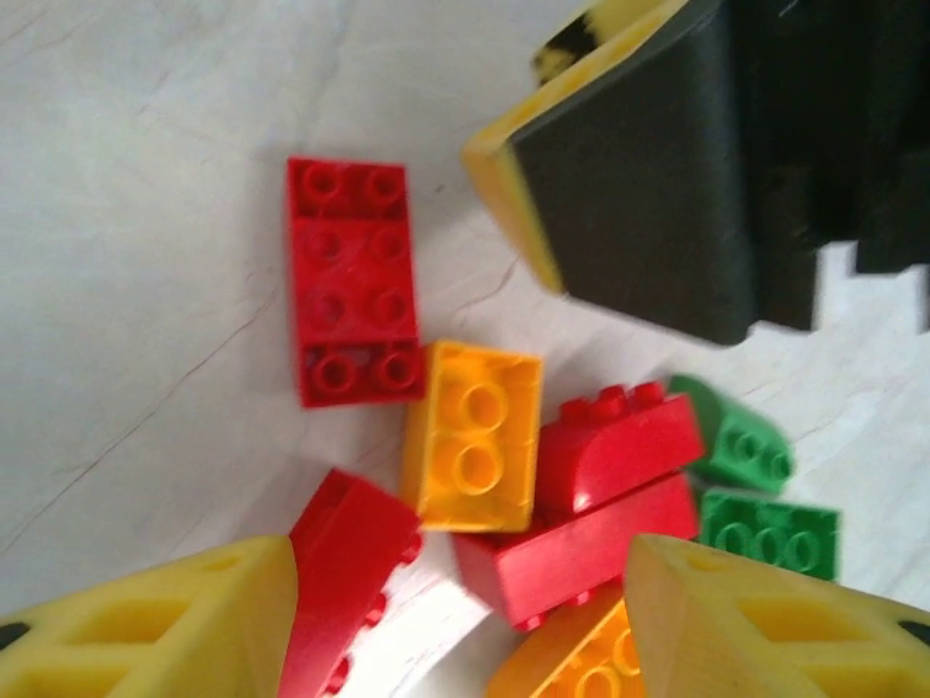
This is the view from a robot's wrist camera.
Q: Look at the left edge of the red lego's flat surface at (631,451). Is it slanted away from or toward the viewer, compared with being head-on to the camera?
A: toward the viewer
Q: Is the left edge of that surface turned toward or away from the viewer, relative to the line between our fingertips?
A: toward the viewer
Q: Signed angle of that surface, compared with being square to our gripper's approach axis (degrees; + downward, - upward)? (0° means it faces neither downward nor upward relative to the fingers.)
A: -33
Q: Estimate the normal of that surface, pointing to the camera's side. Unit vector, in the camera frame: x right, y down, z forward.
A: x=0.38, y=-0.12, z=-0.92
